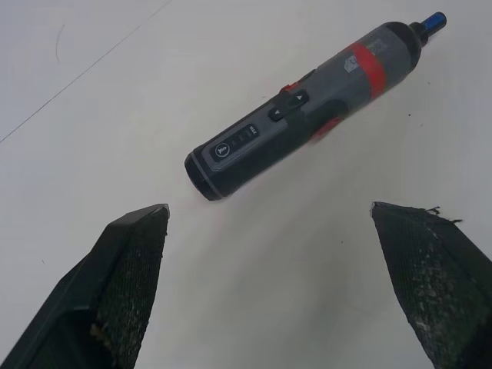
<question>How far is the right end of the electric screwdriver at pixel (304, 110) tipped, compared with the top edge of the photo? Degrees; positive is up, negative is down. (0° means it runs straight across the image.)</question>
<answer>34</answer>
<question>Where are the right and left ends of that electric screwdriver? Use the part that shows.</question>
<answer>(444, 15) and (194, 185)</answer>
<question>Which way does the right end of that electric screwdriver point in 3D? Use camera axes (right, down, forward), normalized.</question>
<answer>[0.83, -0.56, -0.02]</answer>
